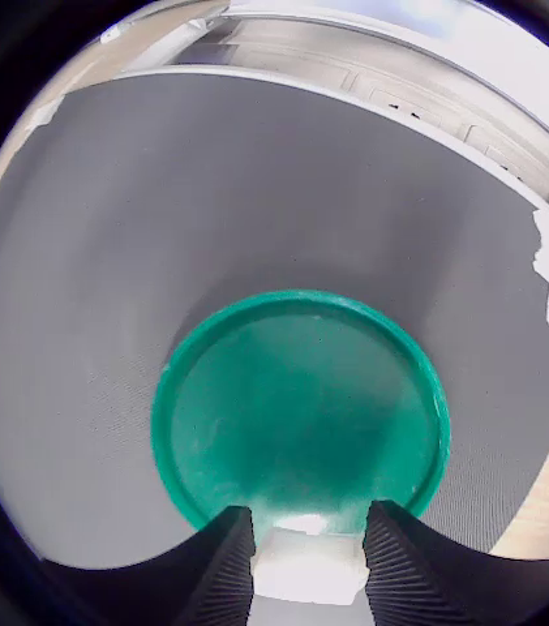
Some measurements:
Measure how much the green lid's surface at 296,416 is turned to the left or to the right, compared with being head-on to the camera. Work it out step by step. Normal (right, down, forward): x=-0.07, y=-0.12, z=-0.99
Result: 1° to the left
